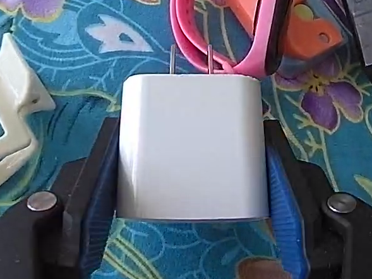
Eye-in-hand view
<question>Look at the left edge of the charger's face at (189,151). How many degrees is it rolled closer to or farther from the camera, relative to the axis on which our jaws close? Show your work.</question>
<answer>Normal (right, down, forward): [0.00, -0.19, -0.98]
Line between the fingertips: [1.00, 0.00, 0.01]
Result: Farther from the camera by 1°</answer>
